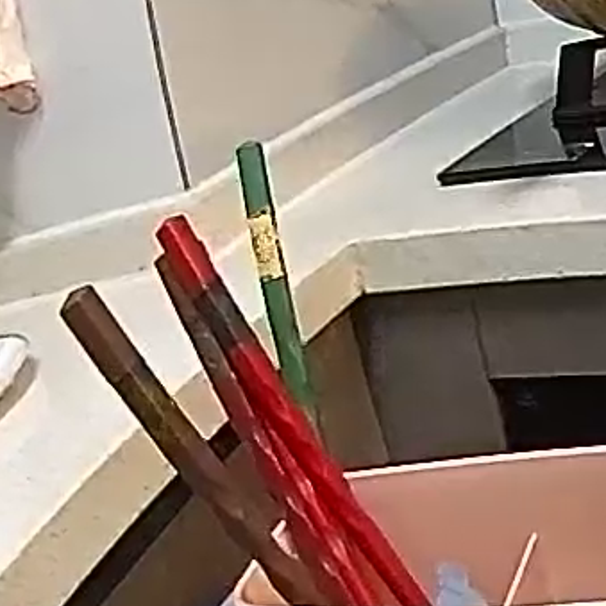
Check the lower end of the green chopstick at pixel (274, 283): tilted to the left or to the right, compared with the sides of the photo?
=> To the right
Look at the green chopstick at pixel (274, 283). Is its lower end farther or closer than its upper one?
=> Closer
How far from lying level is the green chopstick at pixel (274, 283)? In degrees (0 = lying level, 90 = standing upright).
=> 65°
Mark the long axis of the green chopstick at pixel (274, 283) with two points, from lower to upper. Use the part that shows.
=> (308, 424) and (247, 142)
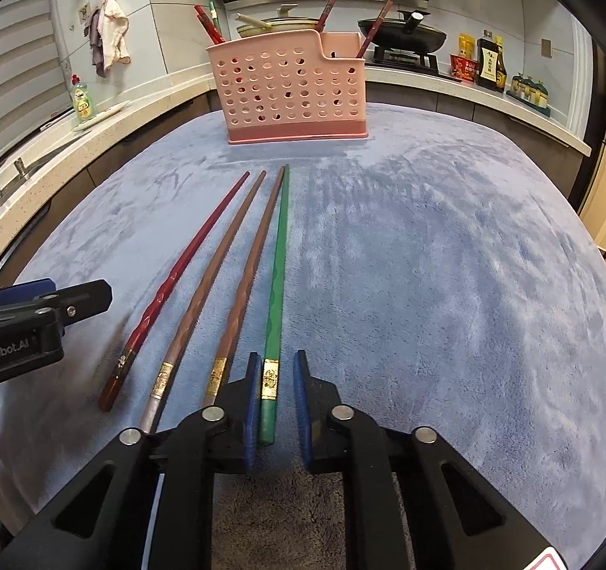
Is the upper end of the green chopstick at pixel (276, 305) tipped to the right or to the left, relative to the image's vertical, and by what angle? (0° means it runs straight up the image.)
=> To the right by 5°
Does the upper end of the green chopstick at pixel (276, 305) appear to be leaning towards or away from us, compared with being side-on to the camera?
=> Away from us
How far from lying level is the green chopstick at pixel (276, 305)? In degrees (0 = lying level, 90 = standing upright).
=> 1°
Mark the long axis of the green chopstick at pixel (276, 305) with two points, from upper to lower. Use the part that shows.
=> (287, 164) and (265, 445)
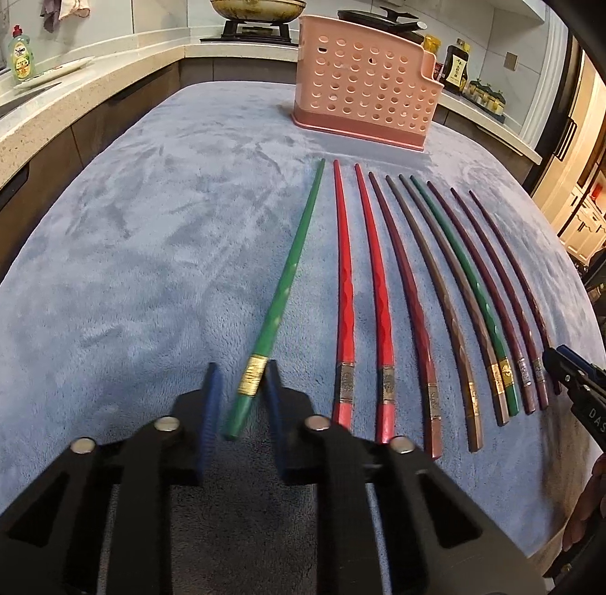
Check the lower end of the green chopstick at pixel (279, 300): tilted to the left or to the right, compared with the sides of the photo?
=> To the left
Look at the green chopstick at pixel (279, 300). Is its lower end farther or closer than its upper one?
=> Closer
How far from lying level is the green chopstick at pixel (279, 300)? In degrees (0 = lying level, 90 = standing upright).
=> 0°
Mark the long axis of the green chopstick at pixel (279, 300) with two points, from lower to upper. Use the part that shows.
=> (228, 439) and (323, 159)
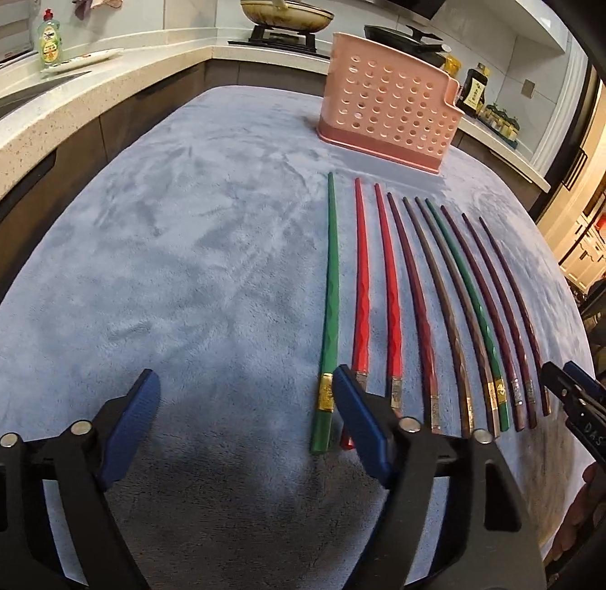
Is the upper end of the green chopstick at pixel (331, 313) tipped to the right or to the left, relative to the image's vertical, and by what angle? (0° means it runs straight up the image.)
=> To the right by 3°
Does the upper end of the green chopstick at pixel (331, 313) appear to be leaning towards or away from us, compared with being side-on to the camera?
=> Away from us
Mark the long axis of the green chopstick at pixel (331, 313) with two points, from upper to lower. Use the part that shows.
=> (330, 172) and (317, 453)
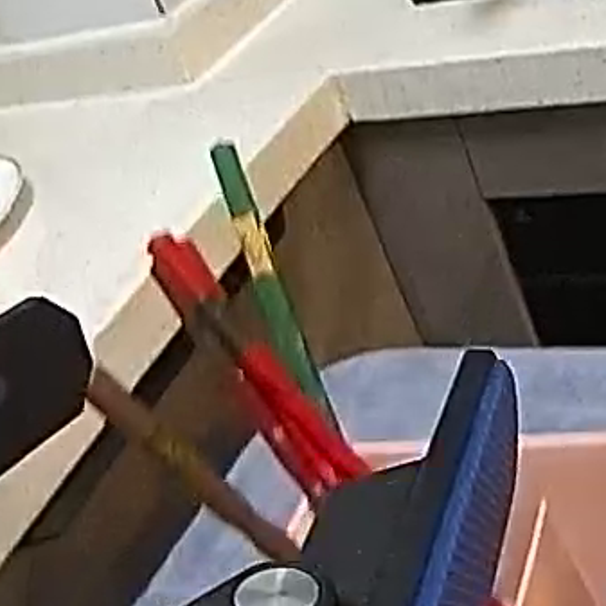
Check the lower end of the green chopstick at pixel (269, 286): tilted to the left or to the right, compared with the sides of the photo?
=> To the right
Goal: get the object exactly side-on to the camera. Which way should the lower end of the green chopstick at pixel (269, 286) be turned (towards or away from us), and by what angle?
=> Turn it towards us by 4°
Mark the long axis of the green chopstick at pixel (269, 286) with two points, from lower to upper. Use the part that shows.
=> (325, 428) and (219, 142)
